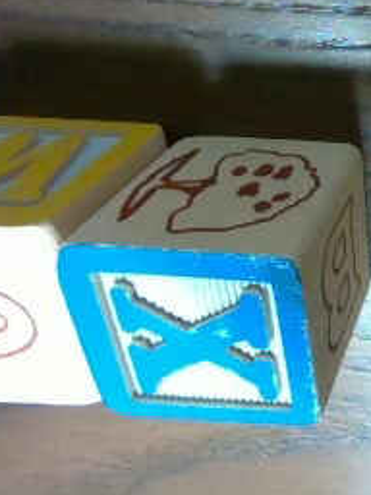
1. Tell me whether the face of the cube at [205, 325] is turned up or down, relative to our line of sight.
Down
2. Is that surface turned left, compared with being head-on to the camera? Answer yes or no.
Yes
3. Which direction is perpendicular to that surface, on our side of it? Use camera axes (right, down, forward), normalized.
x=-0.44, y=0.53, z=-0.73
